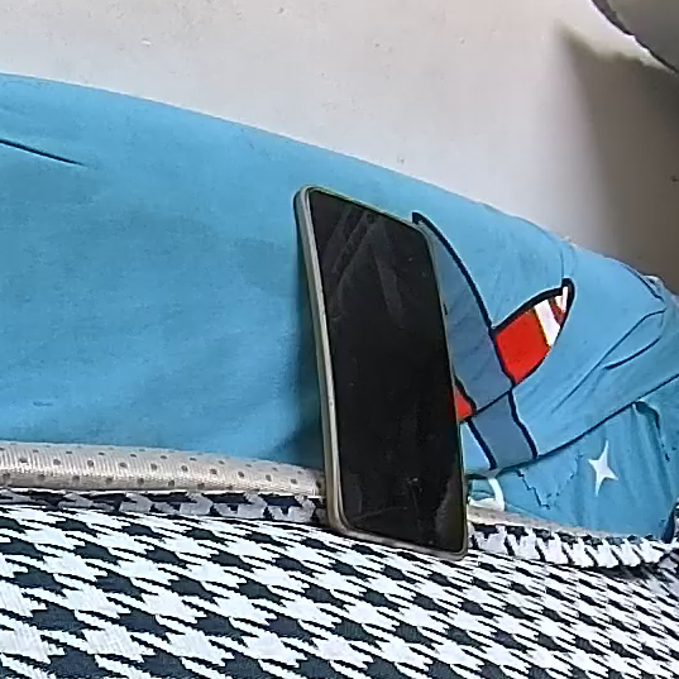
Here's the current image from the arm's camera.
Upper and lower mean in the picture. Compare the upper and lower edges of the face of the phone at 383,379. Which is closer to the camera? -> lower
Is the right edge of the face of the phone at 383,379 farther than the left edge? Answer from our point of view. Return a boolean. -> true
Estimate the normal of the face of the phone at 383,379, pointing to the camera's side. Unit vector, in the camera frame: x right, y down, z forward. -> x=0.58, y=-0.35, z=-0.73
